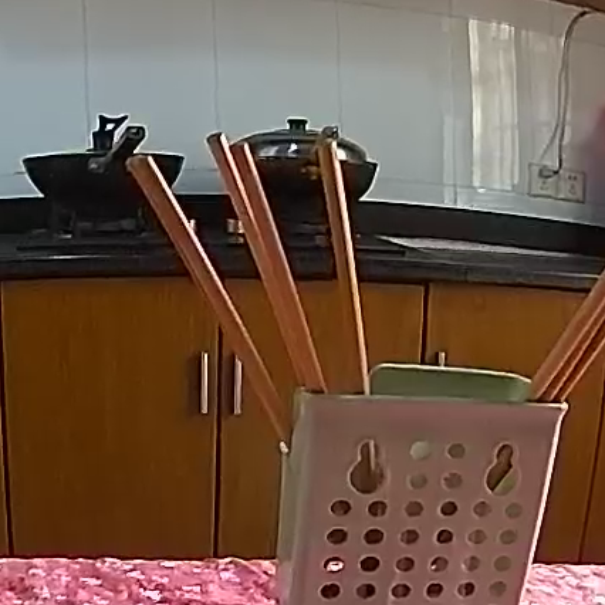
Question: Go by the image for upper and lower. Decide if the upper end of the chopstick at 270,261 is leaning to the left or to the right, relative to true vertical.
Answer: left

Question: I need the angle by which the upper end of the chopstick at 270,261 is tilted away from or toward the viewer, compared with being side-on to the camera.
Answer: 27 deg toward

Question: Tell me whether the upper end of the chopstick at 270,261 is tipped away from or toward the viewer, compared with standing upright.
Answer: toward

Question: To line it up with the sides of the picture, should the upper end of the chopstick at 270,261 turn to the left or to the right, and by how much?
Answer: turn it 20 deg right

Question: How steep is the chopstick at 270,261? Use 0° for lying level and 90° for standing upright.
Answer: 59 deg

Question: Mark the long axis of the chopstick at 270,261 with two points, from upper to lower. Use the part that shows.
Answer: 220,131 and 314,394

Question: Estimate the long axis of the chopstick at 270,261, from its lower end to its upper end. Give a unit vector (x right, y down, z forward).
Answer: (-0.26, -0.83, -0.50)

